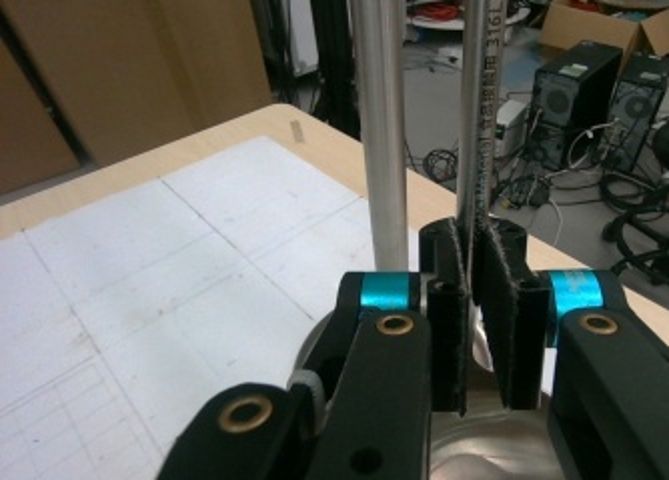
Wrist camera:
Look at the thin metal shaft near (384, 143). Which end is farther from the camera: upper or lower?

Lower

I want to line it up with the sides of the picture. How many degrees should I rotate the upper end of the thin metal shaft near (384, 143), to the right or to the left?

Turn it right by 4°

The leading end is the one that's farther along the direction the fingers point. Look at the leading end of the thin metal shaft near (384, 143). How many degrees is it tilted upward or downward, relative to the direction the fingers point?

Down by 69°

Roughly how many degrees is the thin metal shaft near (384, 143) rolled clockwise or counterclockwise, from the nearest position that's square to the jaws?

CCW by 1°

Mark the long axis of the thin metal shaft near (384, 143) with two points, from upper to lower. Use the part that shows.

(375, 0) and (392, 270)

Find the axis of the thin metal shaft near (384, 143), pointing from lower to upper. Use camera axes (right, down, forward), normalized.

x=-0.13, y=-0.78, z=-0.62

